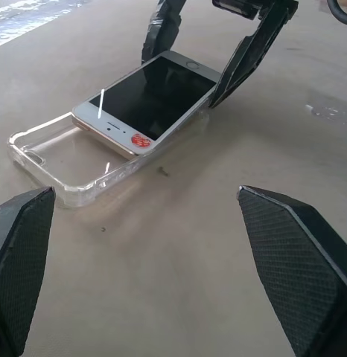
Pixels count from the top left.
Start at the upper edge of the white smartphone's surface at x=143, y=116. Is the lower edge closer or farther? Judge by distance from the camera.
closer
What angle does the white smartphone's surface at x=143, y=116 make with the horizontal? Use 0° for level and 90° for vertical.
4 deg
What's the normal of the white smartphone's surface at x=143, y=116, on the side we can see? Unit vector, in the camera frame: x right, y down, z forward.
x=0.24, y=-0.63, z=-0.74
